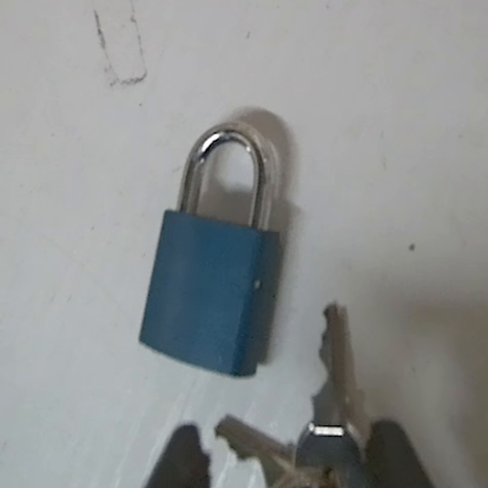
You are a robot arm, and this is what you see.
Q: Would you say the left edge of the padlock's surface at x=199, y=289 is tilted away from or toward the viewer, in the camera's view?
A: away
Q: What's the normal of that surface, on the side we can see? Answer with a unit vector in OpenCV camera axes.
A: x=-0.48, y=-0.04, z=-0.88
